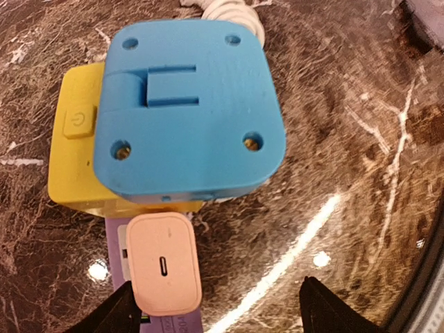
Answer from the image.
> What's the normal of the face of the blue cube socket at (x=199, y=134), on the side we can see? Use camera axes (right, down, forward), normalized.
x=0.10, y=-0.27, z=-0.96
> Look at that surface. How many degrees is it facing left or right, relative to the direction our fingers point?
7° right
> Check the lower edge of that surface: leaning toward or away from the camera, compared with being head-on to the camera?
toward
